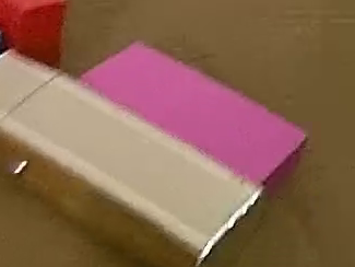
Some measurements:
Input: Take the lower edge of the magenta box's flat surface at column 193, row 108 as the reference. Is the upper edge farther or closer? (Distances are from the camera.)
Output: farther
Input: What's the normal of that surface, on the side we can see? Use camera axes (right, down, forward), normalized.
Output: [0.19, -0.71, -0.67]
